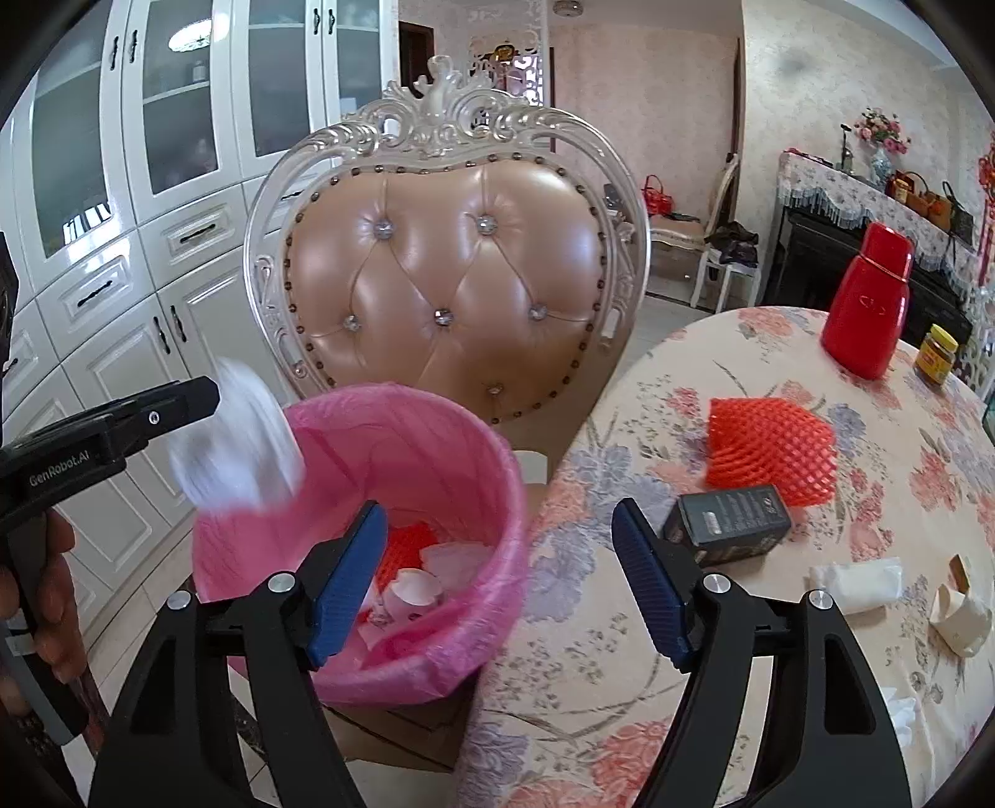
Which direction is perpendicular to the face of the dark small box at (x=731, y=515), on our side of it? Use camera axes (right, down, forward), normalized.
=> [-0.03, -0.75, -0.66]
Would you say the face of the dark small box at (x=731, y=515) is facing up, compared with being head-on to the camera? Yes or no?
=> Yes.
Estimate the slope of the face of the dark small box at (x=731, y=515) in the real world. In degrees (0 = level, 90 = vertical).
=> 3 deg.
